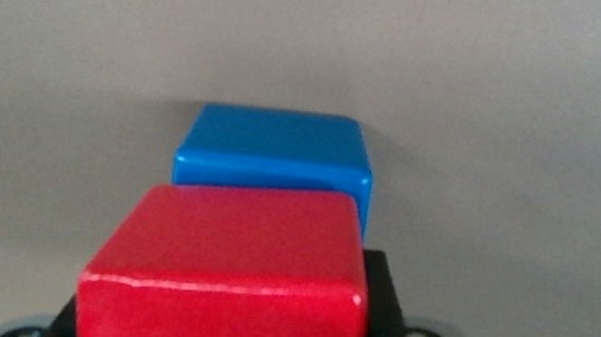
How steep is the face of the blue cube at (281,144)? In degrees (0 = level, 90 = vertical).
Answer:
86 deg
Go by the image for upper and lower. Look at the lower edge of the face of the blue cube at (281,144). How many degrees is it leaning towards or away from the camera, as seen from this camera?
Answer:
68 deg towards
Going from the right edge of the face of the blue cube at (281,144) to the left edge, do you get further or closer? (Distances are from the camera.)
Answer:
closer
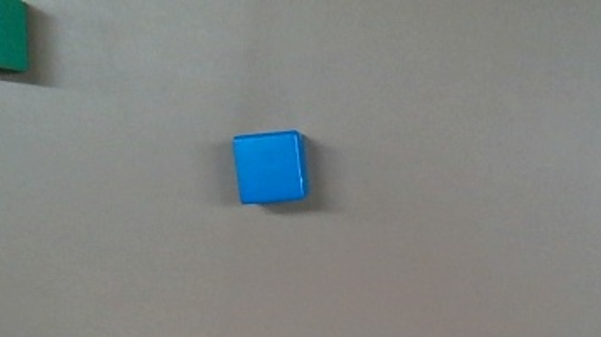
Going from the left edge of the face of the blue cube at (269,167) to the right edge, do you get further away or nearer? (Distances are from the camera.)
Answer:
nearer
